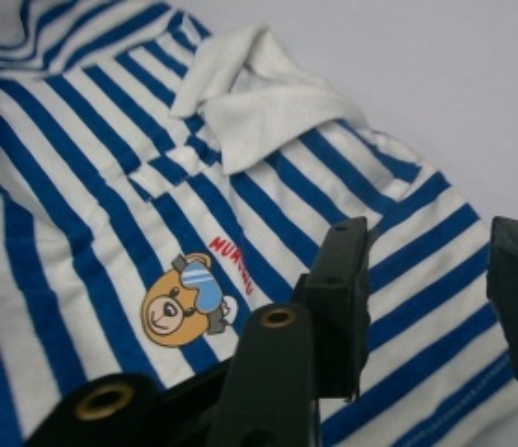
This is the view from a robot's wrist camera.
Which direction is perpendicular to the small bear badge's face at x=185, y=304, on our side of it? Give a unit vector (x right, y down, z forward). x=-0.28, y=-0.55, z=-0.79
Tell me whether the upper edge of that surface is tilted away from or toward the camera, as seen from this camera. Away.
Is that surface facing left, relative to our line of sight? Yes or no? Yes.
